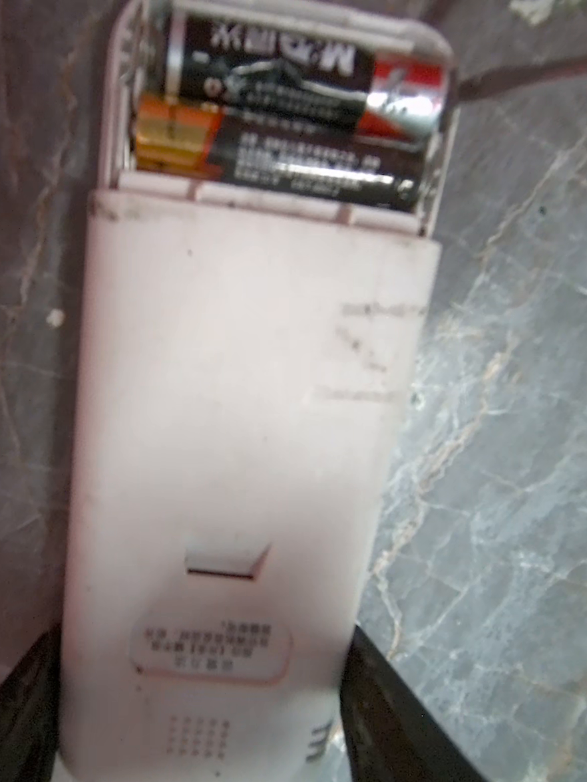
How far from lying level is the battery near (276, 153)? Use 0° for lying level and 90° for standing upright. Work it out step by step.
Ends: right (423, 184); left (134, 123)
Axis, left to right (right, down, forward): (0.95, 0.16, 0.27)
Up: (0.23, 0.21, -0.95)
Result: 1 degree
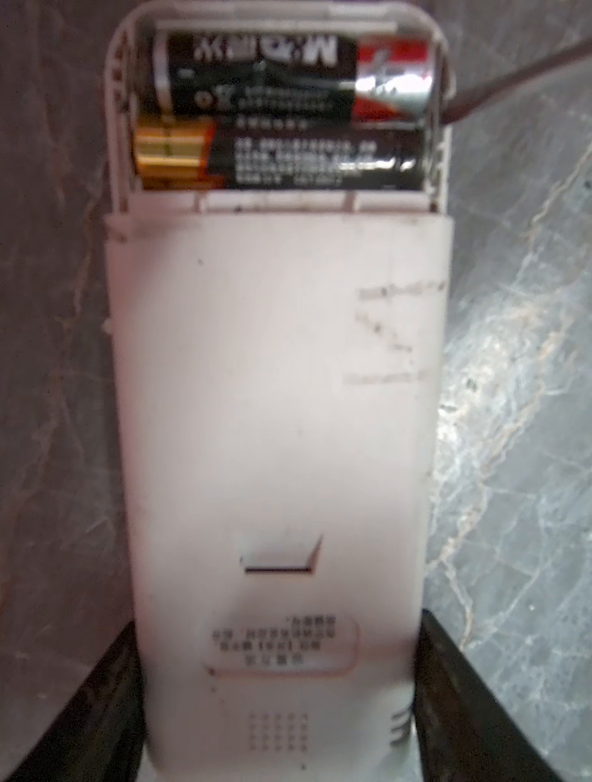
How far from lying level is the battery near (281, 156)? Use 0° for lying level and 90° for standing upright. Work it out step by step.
Ends: right (427, 159); left (134, 153)
Axis, left to right (right, down, forward): (1.00, 0.00, 0.07)
Up: (0.04, 0.22, -0.98)
Result: 2 degrees
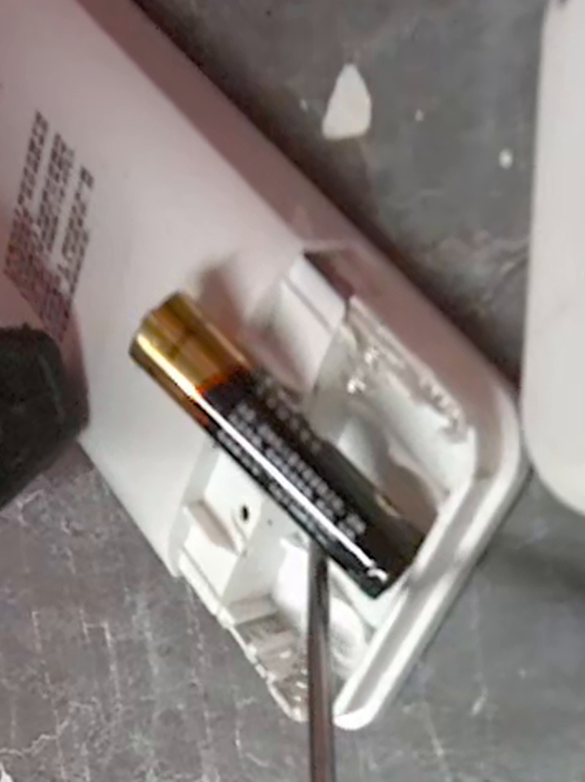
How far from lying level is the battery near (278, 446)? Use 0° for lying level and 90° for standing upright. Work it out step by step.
Ends: upper (149, 314); lower (403, 573)
Axis, lower to upper (right, down, forward): (-0.69, -0.63, 0.35)
Up: (-0.74, 0.01, -0.67)
Result: 15 degrees
